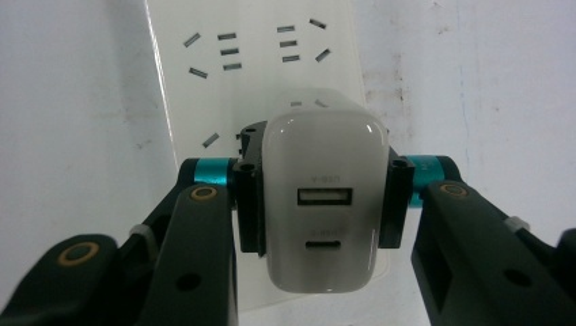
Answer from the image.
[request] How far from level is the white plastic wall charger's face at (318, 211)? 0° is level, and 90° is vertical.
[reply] 18°.
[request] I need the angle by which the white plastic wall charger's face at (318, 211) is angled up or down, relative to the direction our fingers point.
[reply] 1° down.
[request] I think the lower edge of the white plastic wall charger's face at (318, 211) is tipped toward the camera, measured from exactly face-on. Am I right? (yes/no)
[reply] No.
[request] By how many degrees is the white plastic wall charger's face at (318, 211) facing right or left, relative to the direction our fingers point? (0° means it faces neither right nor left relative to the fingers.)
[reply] 0°.
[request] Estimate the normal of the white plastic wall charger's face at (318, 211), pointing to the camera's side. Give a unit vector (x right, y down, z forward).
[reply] [0.00, 0.33, -0.94]
